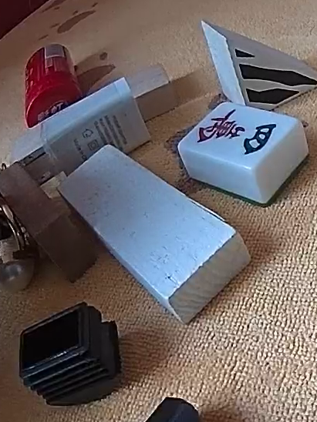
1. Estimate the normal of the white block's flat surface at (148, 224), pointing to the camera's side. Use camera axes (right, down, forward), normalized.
[-0.41, -0.67, -0.62]
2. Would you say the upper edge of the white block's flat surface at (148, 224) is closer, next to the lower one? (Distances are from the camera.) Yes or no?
no
